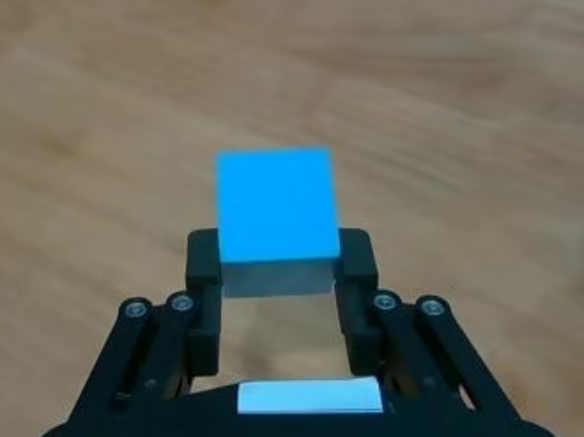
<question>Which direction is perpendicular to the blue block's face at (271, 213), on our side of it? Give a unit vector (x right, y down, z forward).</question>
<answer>(0.00, -0.50, -0.87)</answer>
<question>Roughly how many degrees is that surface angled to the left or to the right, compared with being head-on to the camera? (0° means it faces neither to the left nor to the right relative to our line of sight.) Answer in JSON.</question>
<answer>{"direction": "left", "degrees": 2}</answer>
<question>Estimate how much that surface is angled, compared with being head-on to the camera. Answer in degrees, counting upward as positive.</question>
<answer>31</answer>
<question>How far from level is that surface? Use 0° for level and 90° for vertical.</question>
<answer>7°</answer>
